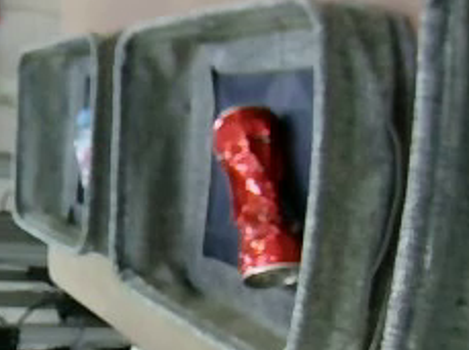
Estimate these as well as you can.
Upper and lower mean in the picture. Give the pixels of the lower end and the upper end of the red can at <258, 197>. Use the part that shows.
<274, 288> and <237, 107>
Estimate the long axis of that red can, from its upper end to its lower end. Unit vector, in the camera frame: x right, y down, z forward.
[0.18, 0.89, -0.41]
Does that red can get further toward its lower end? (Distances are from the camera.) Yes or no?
No
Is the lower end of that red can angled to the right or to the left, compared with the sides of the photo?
Right
